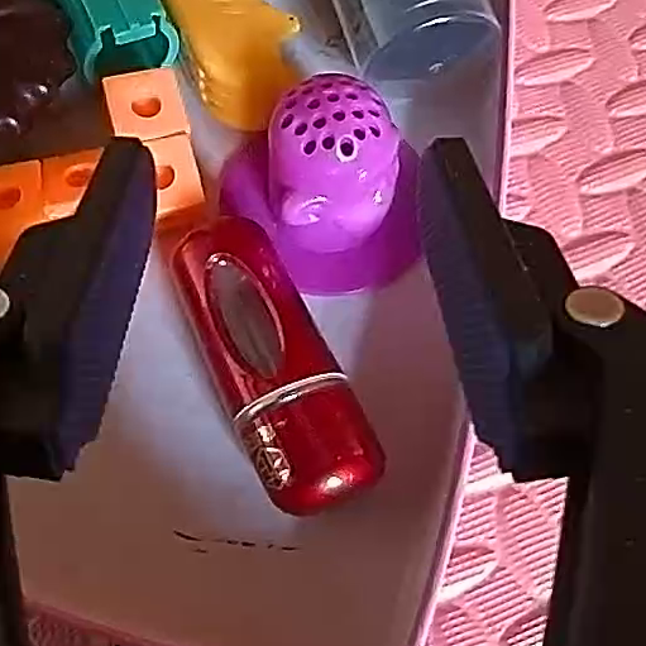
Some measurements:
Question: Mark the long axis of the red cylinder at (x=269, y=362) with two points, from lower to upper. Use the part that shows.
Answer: (x=336, y=505) and (x=207, y=215)

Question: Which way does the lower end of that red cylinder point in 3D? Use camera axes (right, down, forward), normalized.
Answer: (0.40, 0.84, -0.37)

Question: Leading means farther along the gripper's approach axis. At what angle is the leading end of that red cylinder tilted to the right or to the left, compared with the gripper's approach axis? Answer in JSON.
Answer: {"direction": "left", "degrees": 24}

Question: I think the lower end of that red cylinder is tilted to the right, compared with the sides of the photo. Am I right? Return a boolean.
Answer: True

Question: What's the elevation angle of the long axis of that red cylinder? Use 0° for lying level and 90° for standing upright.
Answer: 4 degrees.

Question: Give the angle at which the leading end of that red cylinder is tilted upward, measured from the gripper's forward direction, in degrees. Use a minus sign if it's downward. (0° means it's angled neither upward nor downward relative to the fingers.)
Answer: 23

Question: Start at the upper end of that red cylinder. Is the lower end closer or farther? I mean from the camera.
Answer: Closer.

